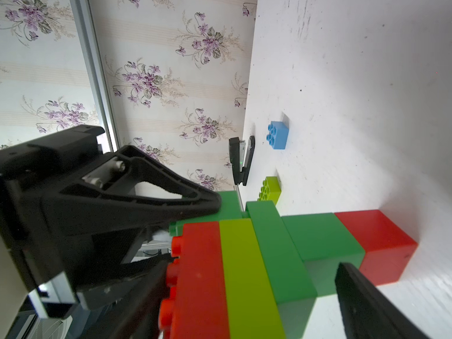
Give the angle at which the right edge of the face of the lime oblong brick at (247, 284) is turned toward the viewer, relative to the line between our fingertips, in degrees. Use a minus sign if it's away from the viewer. -5
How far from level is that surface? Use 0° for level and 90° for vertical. 88°
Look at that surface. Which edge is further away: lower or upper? upper
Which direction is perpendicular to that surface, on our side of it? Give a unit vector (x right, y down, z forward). [0.03, -0.88, -0.48]
